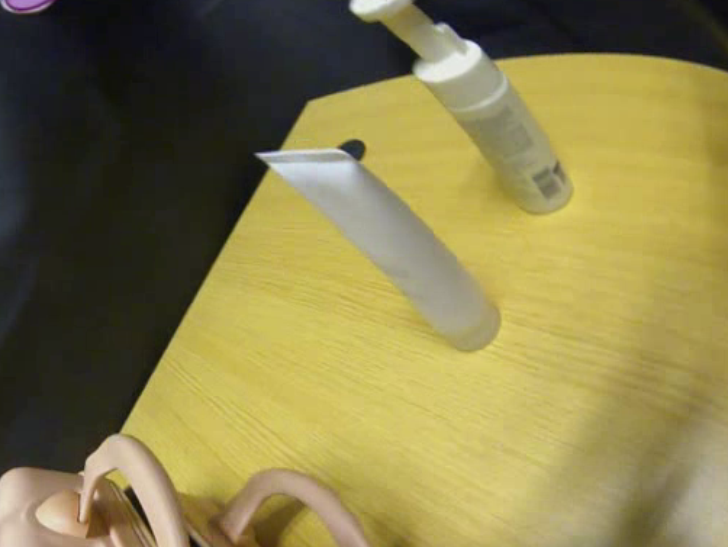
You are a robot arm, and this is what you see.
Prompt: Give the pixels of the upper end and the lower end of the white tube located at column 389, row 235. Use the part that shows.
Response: column 277, row 137 and column 485, row 345

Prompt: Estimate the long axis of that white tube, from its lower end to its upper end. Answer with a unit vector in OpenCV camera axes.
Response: (-0.55, -0.53, -0.64)

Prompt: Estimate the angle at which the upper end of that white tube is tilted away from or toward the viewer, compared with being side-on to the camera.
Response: 43° toward the viewer

